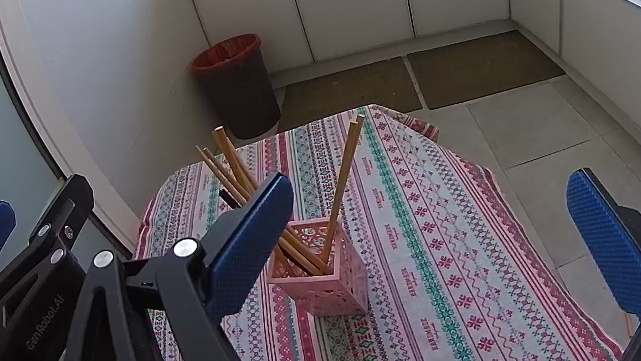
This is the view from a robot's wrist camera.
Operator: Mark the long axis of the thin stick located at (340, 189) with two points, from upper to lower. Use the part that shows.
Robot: (358, 114) and (324, 264)
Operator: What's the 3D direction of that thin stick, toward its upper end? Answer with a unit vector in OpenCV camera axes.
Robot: [0.21, -0.90, -0.39]
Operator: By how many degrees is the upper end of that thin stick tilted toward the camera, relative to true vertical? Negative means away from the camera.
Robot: -14
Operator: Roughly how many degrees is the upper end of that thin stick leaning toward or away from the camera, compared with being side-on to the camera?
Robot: toward the camera by 25 degrees
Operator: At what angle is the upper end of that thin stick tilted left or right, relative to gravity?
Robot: right by 37 degrees
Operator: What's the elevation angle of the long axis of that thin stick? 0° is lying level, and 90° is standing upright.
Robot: 52 degrees
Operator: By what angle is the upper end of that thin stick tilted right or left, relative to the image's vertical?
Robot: right by 13 degrees
